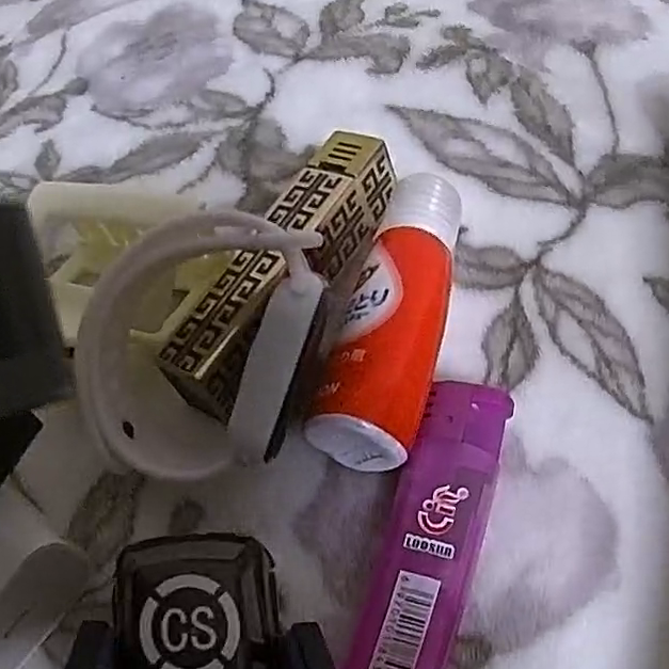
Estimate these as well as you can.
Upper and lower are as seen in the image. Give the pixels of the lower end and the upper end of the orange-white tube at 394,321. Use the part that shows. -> 347,467 and 435,175
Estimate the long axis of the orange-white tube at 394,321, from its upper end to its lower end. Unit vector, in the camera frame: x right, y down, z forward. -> x=-0.29, y=0.78, z=-0.55
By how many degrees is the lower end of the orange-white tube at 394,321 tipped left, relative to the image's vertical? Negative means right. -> 17
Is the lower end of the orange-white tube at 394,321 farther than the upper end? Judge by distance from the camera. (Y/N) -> N
